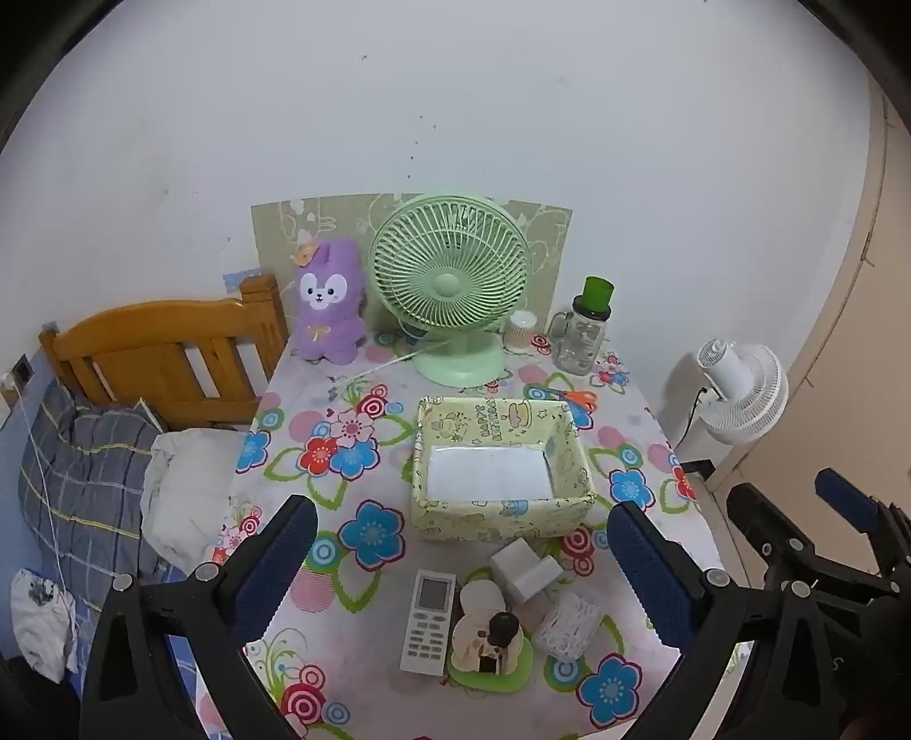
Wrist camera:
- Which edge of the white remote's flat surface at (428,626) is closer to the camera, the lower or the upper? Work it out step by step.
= Normal (right, down, forward): (0.07, -0.77, -0.63)
Result: The lower edge.
